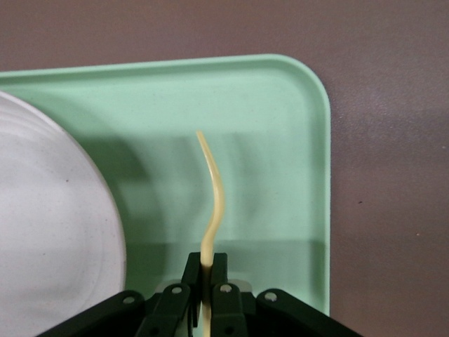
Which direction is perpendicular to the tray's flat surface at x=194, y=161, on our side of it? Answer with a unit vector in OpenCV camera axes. (-0.07, 0.10, -0.99)
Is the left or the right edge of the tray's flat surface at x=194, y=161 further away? the left edge
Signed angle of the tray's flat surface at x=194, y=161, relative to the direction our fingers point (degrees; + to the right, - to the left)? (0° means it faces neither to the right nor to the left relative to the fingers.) -4
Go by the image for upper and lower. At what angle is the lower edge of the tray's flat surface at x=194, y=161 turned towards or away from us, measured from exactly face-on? 5° away from us
